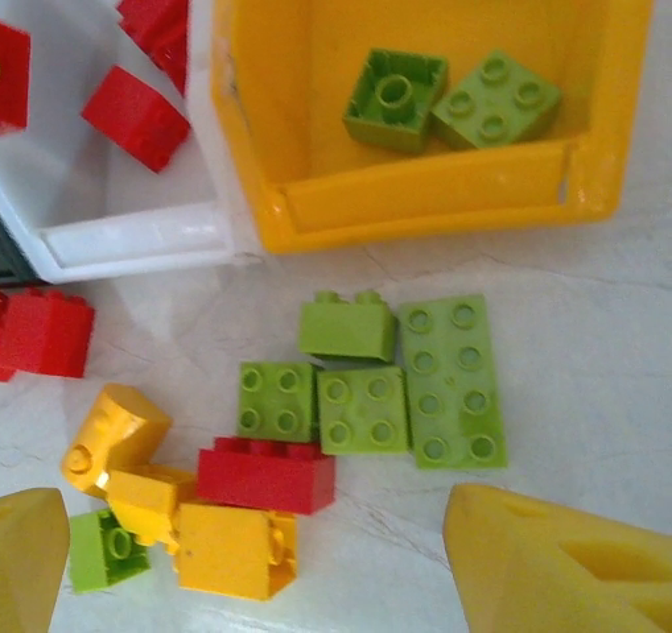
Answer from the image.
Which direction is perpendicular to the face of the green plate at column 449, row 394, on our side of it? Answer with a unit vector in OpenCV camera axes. [-0.24, -0.21, -0.95]
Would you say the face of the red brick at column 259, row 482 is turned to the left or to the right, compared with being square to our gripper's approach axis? left
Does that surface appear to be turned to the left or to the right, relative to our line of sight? left
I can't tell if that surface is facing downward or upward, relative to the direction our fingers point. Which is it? up
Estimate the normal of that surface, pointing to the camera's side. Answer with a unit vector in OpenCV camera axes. [-0.26, -0.20, -0.94]
